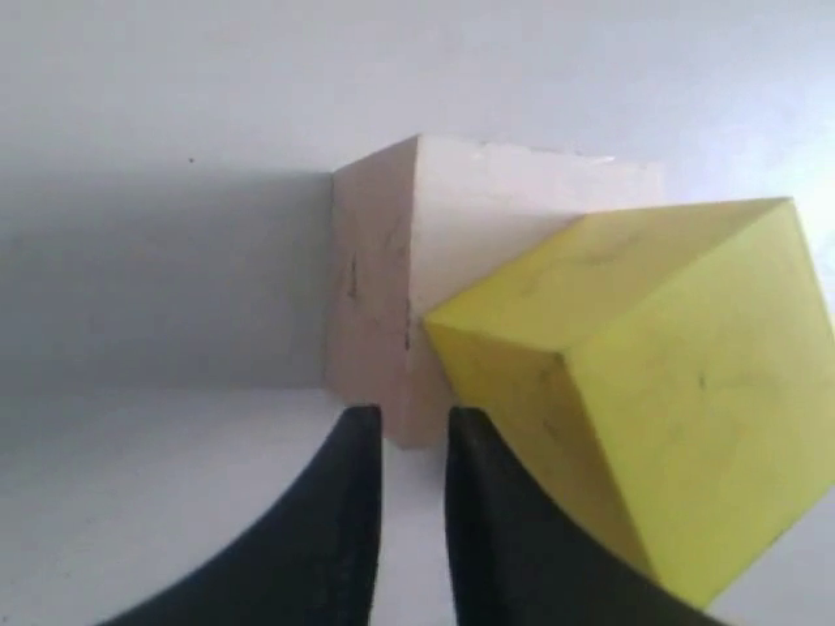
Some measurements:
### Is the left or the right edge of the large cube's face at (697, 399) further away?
right

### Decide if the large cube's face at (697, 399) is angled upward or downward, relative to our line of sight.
down

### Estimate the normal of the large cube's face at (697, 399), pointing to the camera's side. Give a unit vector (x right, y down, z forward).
x=0.39, y=0.07, z=-0.92

